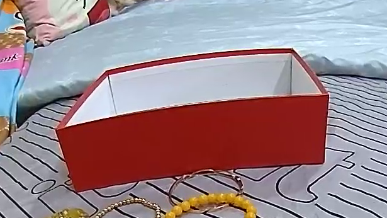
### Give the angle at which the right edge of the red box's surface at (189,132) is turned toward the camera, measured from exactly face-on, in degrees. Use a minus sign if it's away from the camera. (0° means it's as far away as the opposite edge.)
3

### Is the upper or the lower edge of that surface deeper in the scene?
the lower edge

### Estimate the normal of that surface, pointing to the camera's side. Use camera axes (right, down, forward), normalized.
(-0.04, 0.38, -0.92)

